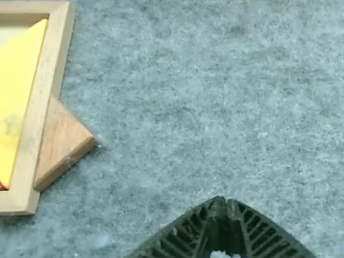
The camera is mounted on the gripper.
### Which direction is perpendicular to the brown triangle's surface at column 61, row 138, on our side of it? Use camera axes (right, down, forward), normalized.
x=-0.20, y=-0.39, z=-0.90

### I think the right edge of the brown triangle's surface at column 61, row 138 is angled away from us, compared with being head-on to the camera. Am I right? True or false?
False

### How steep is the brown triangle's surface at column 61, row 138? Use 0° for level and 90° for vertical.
3°

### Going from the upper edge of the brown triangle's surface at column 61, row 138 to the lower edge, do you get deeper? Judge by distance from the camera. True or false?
False

